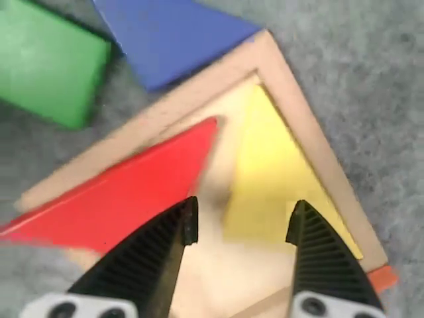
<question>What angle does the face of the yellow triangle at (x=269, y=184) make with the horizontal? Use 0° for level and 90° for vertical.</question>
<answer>1 degree</answer>
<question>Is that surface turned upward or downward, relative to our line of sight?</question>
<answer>down</answer>
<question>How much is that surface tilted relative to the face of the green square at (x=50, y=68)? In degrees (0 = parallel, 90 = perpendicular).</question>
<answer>2 degrees</answer>
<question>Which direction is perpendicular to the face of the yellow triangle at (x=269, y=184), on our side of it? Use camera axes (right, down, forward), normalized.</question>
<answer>[0.06, 0.33, -0.94]</answer>
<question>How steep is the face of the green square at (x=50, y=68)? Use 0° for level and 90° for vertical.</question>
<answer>2 degrees</answer>
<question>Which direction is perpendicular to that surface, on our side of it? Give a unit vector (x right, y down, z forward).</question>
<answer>[0.08, 0.32, -0.94]</answer>
